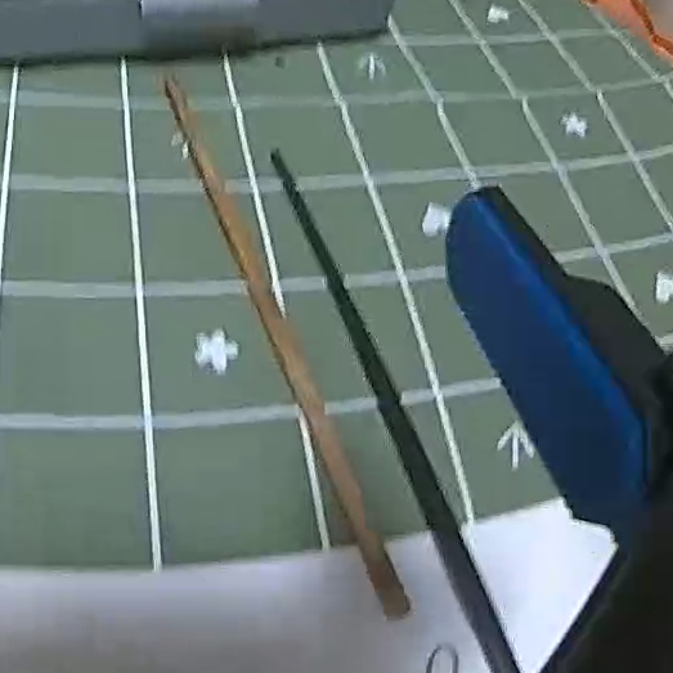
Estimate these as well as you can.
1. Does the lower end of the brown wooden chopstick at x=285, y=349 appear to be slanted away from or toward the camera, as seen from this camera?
Toward.
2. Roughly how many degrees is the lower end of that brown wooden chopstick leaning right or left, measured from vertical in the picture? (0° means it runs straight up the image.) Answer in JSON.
{"direction": "right", "degrees": 24}
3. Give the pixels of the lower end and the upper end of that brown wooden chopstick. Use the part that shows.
x=403, y=617 and x=164, y=75
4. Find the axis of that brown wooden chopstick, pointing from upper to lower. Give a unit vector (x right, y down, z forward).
[0.41, 0.82, -0.40]
